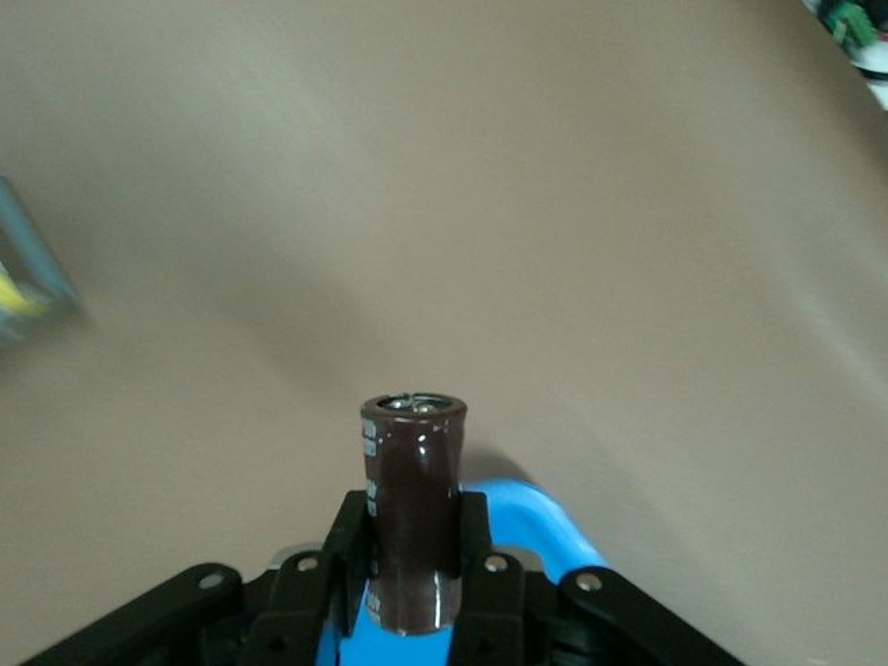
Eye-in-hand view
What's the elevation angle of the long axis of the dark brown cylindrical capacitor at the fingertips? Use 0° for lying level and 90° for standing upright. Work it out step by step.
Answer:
Ends: lower column 418, row 633; upper column 407, row 394
Axis, upper to lower (right, down, forward): [0.04, 0.99, 0.10]
Up: [0.04, 0.01, -1.00]
Result: 6 deg
